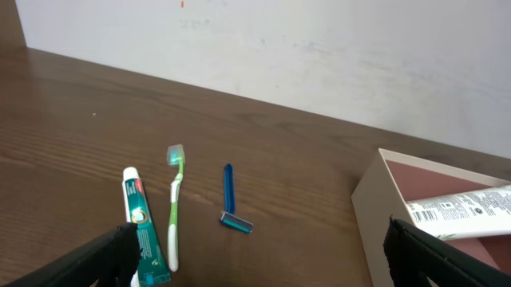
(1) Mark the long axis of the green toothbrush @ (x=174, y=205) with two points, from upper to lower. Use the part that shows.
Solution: (x=178, y=144) and (x=170, y=271)
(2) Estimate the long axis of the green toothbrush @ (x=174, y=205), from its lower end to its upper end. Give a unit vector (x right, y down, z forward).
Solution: x=-0.20, y=-0.57, z=0.80
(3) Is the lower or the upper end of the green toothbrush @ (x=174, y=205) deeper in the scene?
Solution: Upper
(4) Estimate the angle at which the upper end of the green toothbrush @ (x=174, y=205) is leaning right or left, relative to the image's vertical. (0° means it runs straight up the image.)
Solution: Right by 4°
